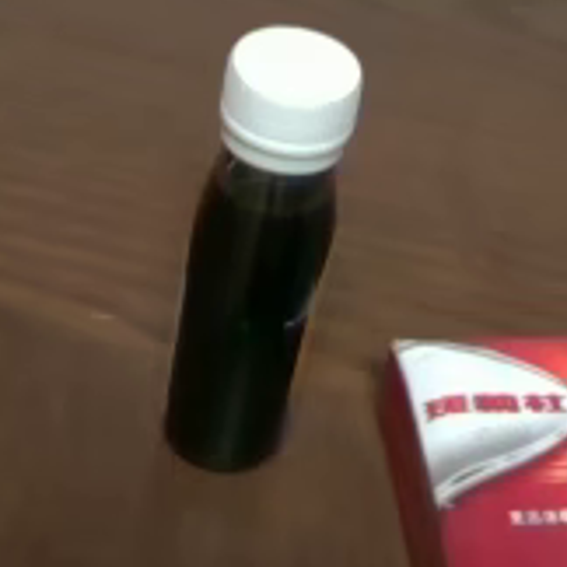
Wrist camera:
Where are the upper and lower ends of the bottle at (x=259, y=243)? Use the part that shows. (x=302, y=29) and (x=214, y=470)
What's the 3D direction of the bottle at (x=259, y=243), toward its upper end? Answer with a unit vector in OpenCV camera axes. x=0.16, y=-0.73, z=-0.67
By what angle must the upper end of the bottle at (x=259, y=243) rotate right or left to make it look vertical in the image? turn it left by 11 degrees
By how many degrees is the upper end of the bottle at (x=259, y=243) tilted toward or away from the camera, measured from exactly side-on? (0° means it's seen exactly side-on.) toward by 42 degrees
